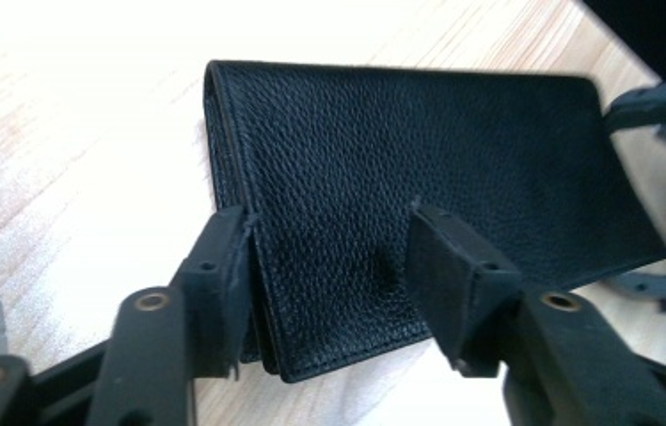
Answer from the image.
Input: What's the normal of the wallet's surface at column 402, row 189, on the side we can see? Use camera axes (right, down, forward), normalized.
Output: (0.41, -0.27, -0.87)
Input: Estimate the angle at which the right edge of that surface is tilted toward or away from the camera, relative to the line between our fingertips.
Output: Away by 18 degrees
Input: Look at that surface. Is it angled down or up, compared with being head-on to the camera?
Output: Up
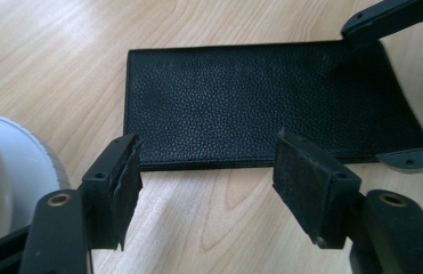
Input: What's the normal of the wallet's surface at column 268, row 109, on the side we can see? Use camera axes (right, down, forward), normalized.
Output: (0.10, -0.37, -0.92)
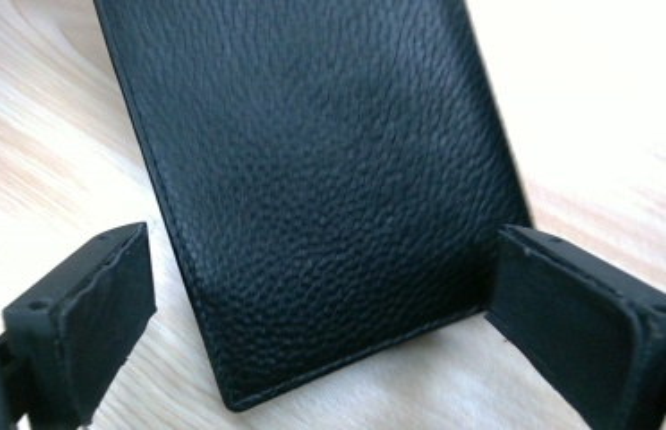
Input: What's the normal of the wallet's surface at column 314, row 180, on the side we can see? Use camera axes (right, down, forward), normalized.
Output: (0.18, -0.15, -0.97)
